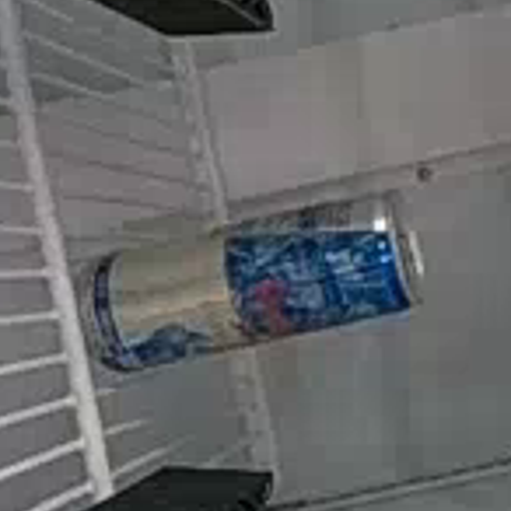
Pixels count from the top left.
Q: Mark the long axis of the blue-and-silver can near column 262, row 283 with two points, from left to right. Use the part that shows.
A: column 85, row 328 and column 415, row 244
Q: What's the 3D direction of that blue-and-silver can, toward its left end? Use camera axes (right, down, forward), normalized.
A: (-0.90, 0.25, 0.36)
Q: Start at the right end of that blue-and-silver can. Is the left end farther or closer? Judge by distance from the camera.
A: Farther
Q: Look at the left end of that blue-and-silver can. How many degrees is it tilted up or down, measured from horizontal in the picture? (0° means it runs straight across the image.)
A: Down by 14°
